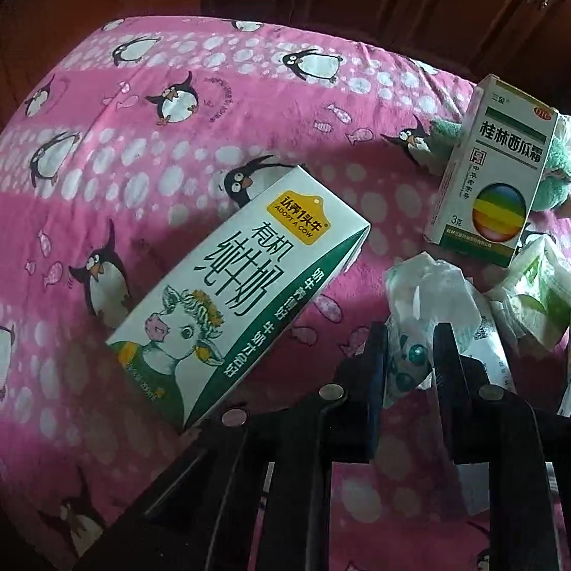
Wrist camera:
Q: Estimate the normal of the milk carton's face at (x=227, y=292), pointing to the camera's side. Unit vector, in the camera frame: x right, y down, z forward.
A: [0.00, -0.35, -0.94]
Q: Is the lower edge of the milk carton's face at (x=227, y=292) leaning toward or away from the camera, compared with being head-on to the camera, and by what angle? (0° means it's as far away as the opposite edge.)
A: toward the camera by 19 deg
